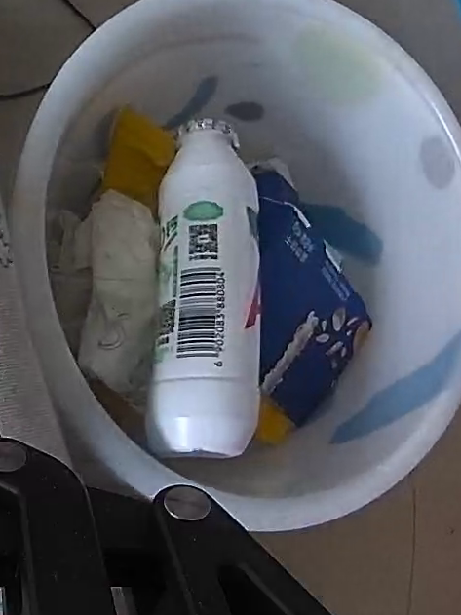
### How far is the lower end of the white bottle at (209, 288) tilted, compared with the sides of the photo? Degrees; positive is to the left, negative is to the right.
3

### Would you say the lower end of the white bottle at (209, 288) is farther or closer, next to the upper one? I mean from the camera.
Closer

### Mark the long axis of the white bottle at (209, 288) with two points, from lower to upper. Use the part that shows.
(192, 456) and (208, 118)

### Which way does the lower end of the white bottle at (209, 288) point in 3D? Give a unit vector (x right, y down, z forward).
x=-0.02, y=0.96, z=-0.29

